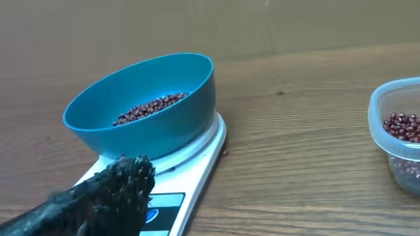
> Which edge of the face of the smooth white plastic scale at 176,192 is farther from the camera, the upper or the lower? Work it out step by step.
Normal (right, down, forward): x=-0.30, y=-0.76, z=-0.58
Result: The upper edge
